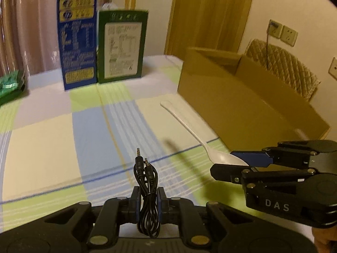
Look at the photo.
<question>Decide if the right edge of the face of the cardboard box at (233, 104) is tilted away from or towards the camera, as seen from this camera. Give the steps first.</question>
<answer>Normal (right, down, forward): x=-0.88, y=0.21, z=-0.43
Result: Towards the camera</answer>
